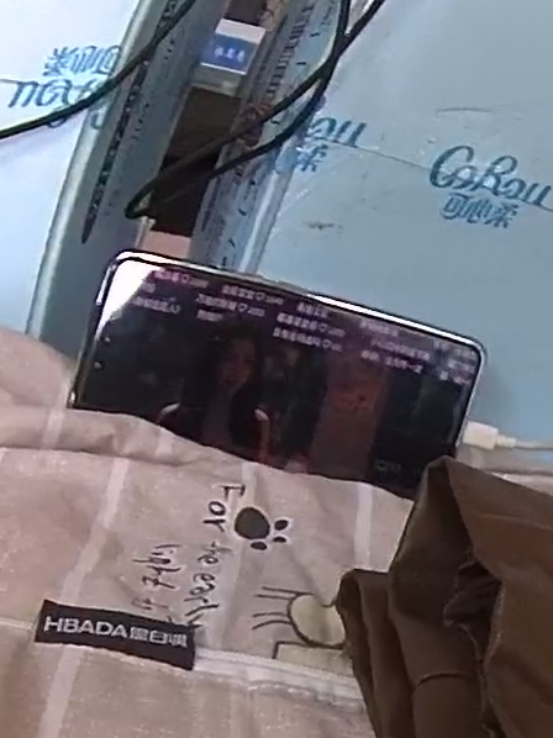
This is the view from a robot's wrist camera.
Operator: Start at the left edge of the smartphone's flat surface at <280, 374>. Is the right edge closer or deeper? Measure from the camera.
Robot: deeper
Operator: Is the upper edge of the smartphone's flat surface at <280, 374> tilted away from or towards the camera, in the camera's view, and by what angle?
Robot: 0°
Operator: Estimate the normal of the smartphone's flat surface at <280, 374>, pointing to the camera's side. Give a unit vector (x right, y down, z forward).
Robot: x=0.15, y=0.00, z=-0.99
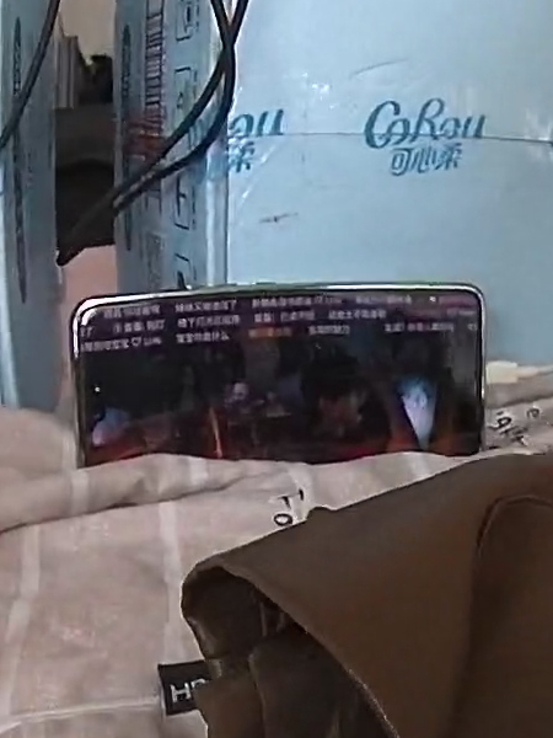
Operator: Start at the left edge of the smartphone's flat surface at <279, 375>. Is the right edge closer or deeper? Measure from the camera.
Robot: deeper
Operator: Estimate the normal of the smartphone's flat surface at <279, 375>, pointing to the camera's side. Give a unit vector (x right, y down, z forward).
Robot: x=0.24, y=0.00, z=-0.97
